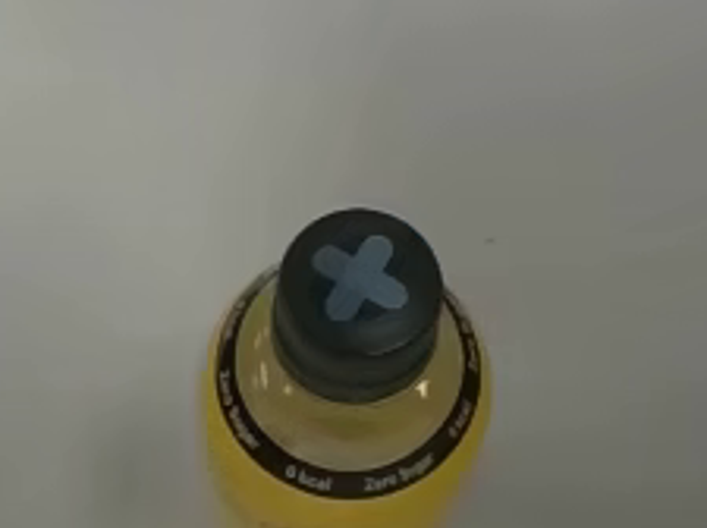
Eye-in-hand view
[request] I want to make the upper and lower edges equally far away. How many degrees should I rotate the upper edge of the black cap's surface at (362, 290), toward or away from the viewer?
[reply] turn it 21 degrees toward the viewer
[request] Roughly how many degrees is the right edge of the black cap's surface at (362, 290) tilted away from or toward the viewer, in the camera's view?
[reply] 3 degrees away
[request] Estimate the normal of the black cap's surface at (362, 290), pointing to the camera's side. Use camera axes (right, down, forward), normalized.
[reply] x=0.04, y=-0.38, z=-0.92
